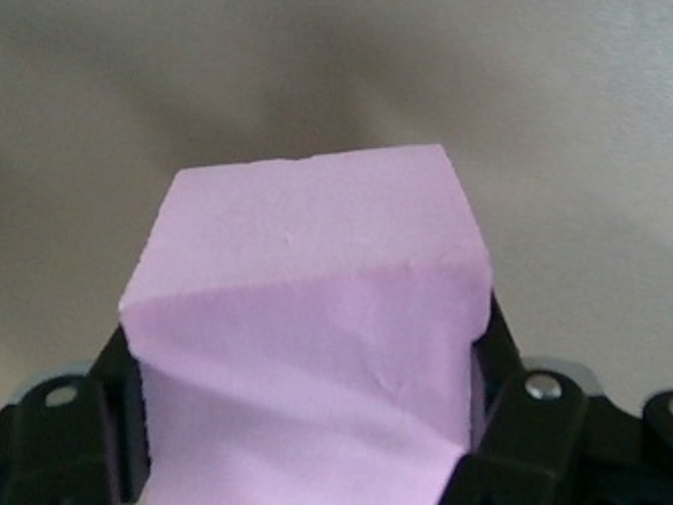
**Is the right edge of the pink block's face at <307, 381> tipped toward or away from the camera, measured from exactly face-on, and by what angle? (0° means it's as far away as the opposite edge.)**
0 deg

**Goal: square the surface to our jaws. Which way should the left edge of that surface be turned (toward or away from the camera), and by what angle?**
Turn it away from the camera by 4 deg

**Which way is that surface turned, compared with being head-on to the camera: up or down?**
Down

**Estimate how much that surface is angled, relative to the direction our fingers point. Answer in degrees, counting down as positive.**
5

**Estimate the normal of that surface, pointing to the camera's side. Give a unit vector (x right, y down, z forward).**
[0.03, 0.47, -0.88]

